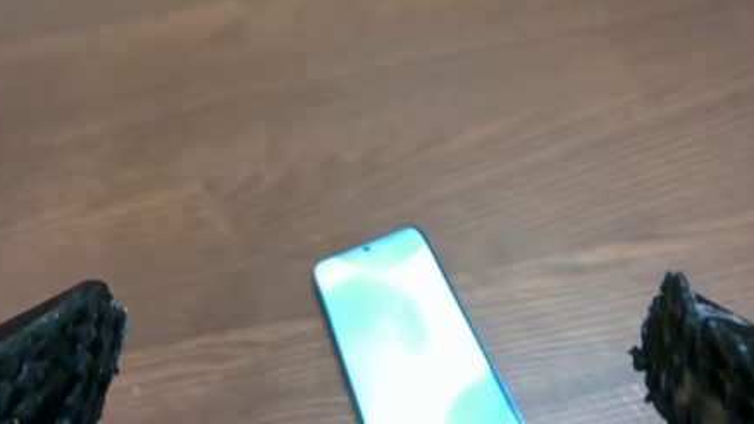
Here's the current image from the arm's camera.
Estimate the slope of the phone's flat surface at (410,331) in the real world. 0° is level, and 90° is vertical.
1 degree
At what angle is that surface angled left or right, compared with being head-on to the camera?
left by 4 degrees
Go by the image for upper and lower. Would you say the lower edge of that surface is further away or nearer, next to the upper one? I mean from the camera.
nearer
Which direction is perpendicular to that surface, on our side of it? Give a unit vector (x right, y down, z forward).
x=-0.11, y=-0.57, z=-0.81
